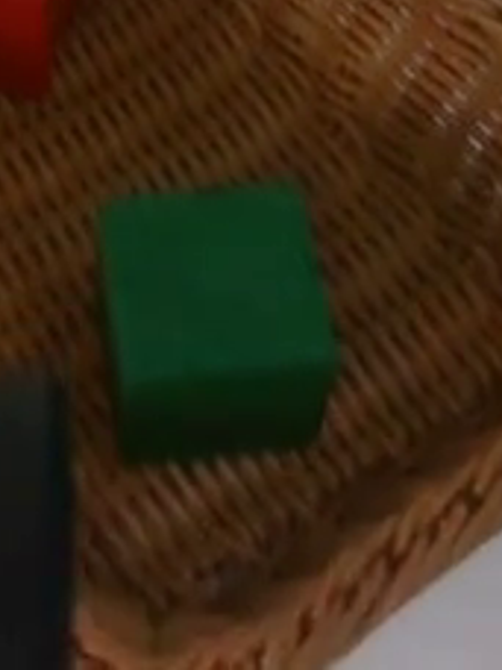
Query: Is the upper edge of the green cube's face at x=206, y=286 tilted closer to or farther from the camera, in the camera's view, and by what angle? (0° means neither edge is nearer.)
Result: Farther by 27 degrees.
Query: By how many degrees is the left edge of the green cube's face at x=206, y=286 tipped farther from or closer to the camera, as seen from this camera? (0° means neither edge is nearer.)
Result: Closer by 3 degrees.
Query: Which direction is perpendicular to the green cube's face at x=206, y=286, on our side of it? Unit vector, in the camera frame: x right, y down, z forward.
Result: (0.07, -0.44, -0.90)
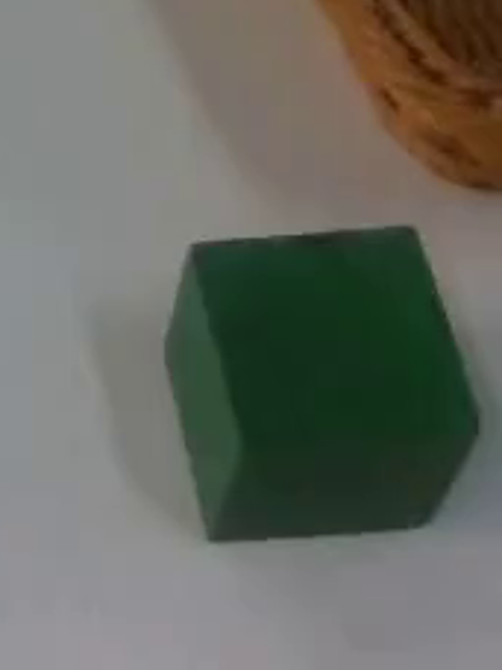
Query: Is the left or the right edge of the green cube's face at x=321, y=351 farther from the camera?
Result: Right.
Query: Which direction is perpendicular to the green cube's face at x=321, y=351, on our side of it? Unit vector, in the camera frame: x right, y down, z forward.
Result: (0.13, -0.48, -0.87)
